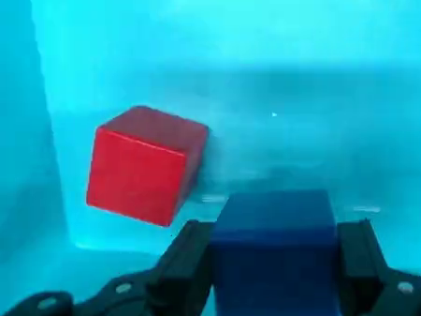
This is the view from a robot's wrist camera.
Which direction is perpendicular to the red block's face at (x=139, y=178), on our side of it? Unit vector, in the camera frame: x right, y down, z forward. [-0.23, 0.39, -0.89]
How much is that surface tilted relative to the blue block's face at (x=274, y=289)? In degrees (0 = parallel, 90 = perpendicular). 5 degrees
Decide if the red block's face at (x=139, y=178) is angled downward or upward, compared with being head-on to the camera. down
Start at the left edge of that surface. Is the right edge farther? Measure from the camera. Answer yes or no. no
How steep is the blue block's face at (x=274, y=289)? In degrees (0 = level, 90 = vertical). 6 degrees
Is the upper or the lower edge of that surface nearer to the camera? upper
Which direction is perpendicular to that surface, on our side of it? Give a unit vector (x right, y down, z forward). [-0.23, 0.30, -0.93]
